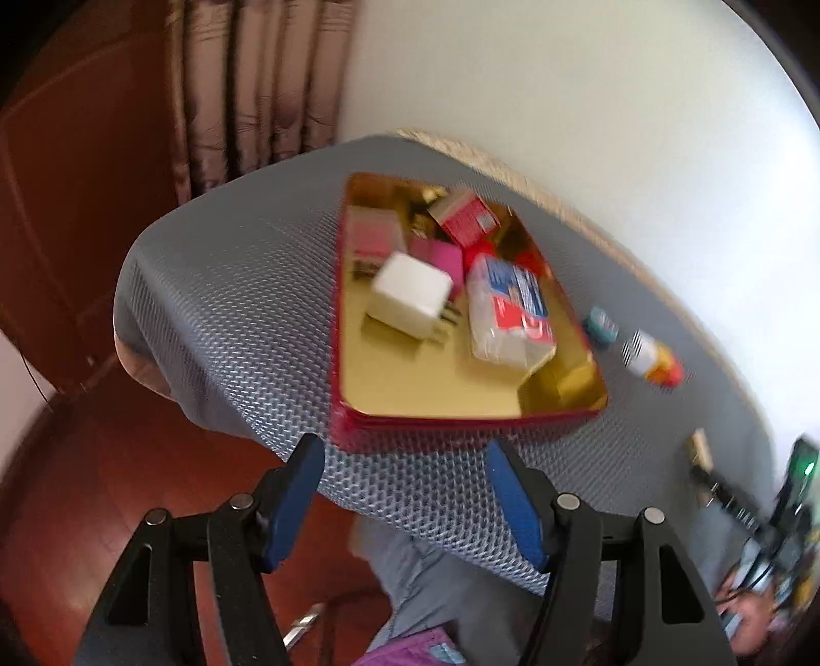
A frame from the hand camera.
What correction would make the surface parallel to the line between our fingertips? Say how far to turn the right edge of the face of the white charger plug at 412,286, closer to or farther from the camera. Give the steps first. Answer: Normal (right, down, forward): (0.25, -0.55, -0.80)
Line between the fingertips: (1.00, 0.01, 0.03)
Result: Turn it 13 degrees closer to the camera.
